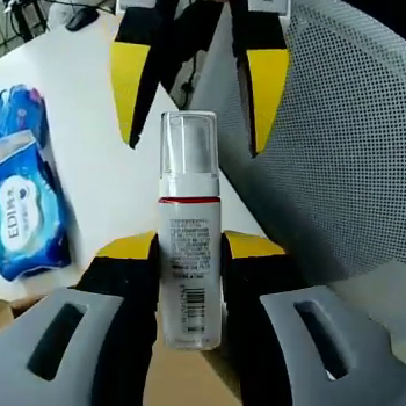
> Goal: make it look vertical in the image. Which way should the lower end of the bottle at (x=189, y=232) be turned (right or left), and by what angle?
Turn it 2 deg left.
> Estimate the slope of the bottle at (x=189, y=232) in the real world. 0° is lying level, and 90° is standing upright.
14 deg.
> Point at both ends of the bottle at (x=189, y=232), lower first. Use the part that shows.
(x=194, y=350) and (x=185, y=110)
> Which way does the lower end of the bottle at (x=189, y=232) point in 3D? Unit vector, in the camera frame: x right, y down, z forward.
(0.05, 1.00, -0.07)
